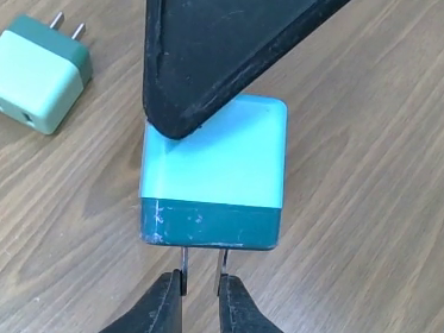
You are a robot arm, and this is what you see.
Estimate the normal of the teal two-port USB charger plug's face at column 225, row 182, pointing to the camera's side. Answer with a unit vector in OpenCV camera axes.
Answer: [0.28, -0.12, -0.95]
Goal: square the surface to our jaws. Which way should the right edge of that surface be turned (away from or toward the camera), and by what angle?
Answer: turn it toward the camera by 16°
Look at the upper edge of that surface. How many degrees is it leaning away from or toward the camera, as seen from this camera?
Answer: away by 5°
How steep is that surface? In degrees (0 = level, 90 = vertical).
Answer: 16°
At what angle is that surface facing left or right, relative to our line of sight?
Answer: right by 17°
